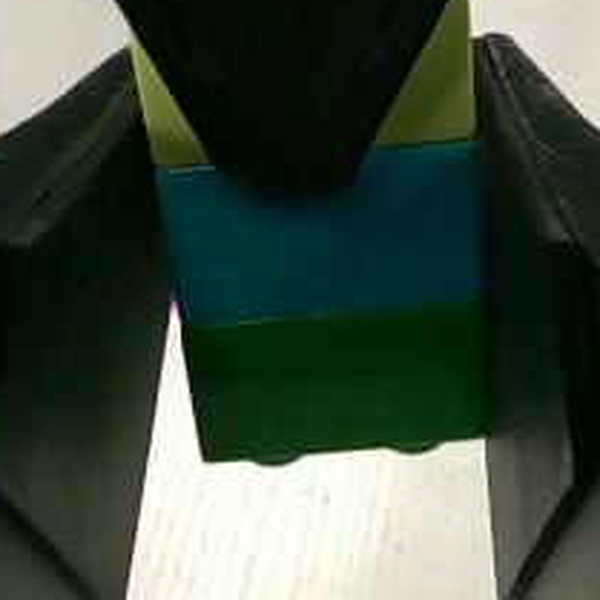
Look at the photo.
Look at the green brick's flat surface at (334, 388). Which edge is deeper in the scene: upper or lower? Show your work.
Normal (right, down, forward): x=-0.05, y=0.63, z=-0.77
Result: Lower

